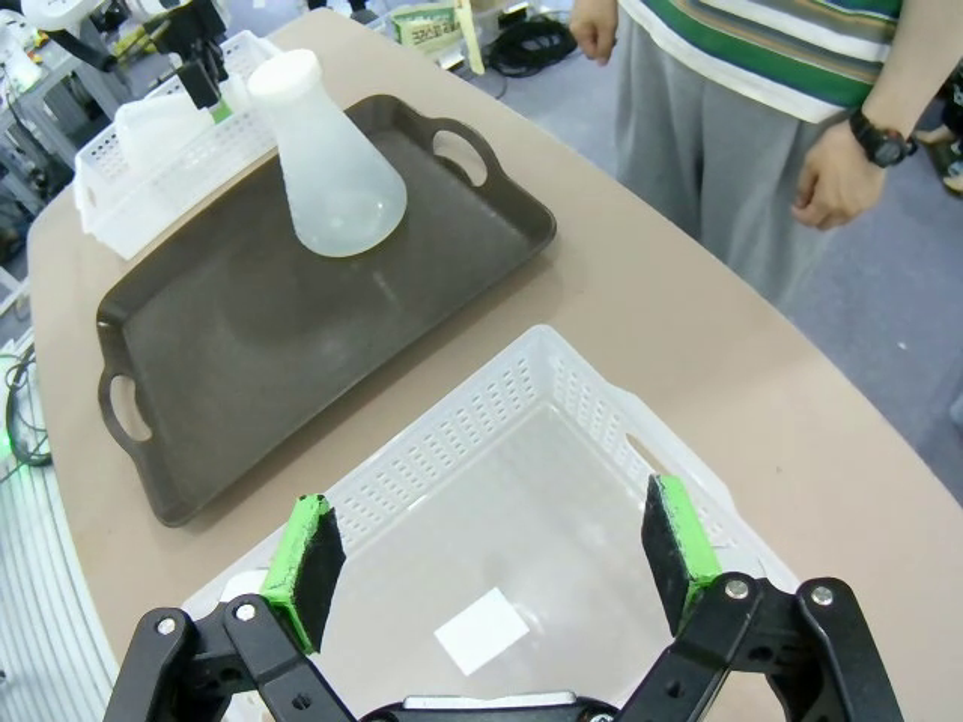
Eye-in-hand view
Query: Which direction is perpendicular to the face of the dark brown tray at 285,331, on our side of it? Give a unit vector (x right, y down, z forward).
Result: (-0.15, -0.42, -0.89)
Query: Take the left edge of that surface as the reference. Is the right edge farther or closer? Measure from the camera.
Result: closer
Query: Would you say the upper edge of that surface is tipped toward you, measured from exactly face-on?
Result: no
